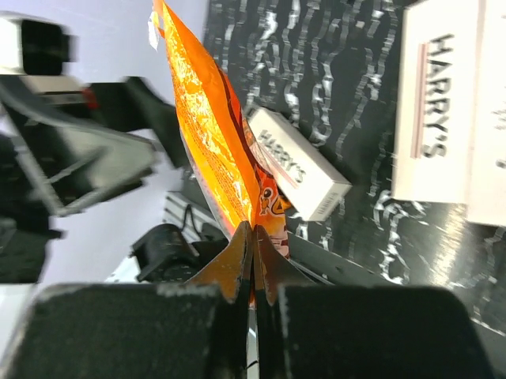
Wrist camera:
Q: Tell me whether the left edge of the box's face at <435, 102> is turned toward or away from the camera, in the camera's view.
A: away
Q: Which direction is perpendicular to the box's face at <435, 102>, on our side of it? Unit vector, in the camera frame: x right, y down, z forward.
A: [-0.81, -0.06, -0.58]
